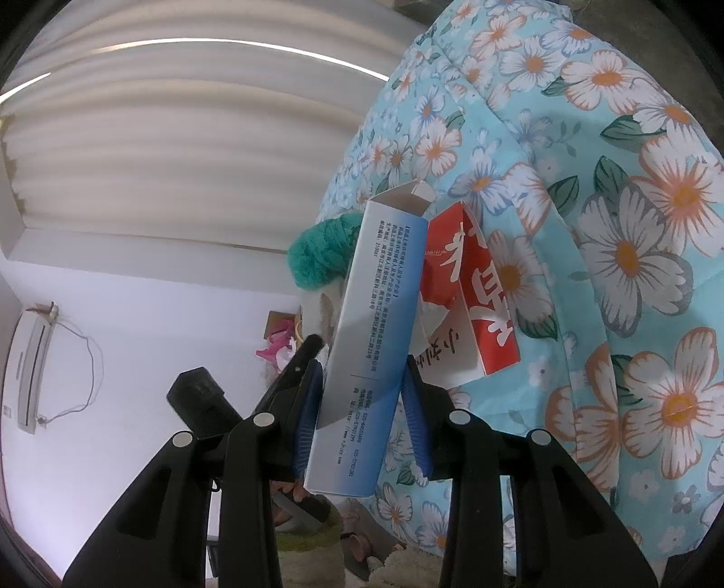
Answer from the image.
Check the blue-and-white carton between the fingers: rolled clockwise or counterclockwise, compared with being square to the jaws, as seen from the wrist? clockwise
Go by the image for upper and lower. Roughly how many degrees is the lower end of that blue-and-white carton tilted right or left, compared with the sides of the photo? left by 11 deg
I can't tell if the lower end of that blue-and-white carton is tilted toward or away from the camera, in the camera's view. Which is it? toward
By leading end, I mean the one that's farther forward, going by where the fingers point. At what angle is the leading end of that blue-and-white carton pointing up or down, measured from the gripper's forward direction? up by 58 deg
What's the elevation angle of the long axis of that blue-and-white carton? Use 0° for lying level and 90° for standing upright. 11 deg
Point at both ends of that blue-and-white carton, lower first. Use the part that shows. (338, 497) and (401, 177)
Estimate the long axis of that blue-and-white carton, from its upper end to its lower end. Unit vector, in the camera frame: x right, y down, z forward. [-0.20, 0.93, -0.31]
